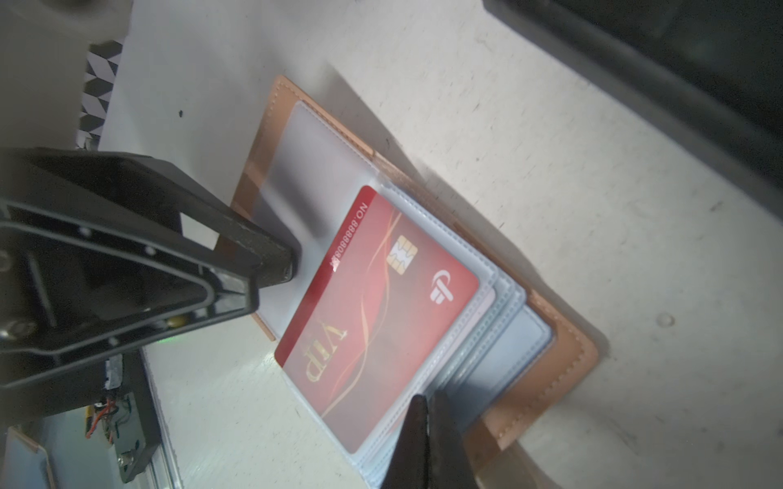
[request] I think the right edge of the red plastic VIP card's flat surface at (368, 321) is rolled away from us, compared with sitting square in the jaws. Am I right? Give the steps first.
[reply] Normal (right, down, forward): x=-0.48, y=-0.02, z=-0.88
Line between the fingertips: x=1.00, y=0.01, z=-0.04
Result: No.
